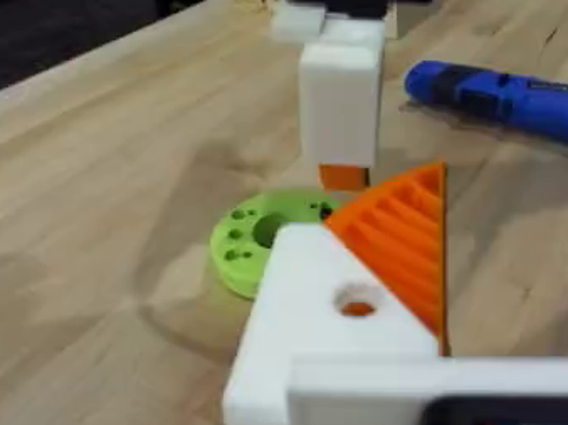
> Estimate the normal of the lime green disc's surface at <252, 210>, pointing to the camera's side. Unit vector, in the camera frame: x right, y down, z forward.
[-0.12, -0.76, -0.64]
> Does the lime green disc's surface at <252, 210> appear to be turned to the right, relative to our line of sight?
no
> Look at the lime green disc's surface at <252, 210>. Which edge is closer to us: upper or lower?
lower
